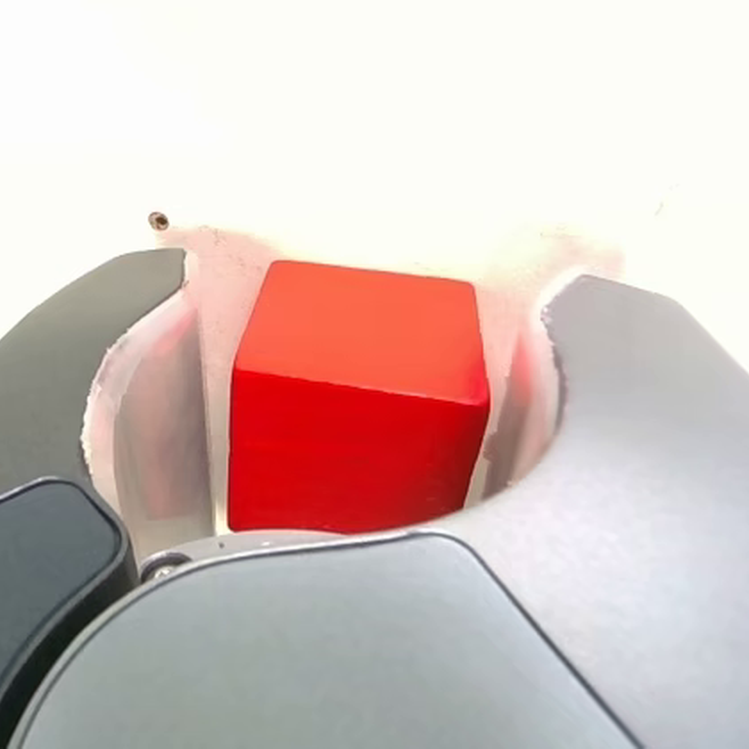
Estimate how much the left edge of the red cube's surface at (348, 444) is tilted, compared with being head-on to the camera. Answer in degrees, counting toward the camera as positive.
-5

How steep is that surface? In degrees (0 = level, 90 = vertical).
2°.

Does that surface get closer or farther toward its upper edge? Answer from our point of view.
Closer.

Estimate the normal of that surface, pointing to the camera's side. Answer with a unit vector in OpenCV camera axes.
(-0.03, 0.57, -0.82)

